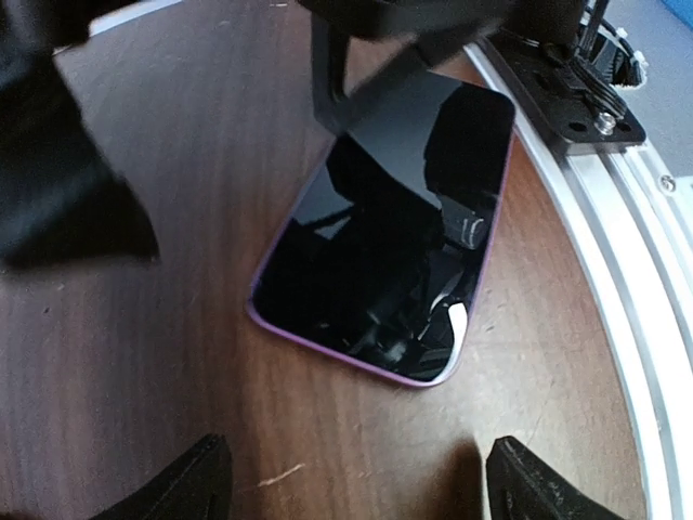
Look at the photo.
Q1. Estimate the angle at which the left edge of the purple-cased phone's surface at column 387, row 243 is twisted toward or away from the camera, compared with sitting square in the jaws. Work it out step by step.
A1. Normal (right, down, forward): x=-0.04, y=-0.42, z=-0.91
Line between the fingertips: x=1.00, y=0.00, z=-0.04
Result: away from the camera by 1°

